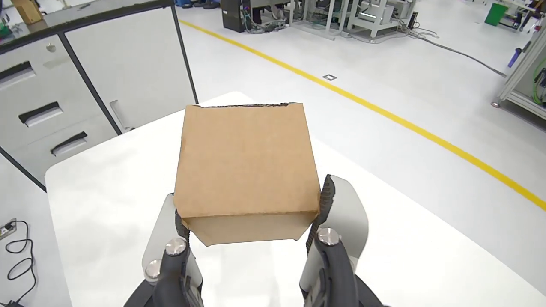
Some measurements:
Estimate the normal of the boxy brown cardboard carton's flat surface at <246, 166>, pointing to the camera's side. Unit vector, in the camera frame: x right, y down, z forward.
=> [0.08, -0.55, -0.83]
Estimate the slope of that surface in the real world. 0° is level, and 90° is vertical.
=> 16°.
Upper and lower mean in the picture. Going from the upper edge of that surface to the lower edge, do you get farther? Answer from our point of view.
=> No.
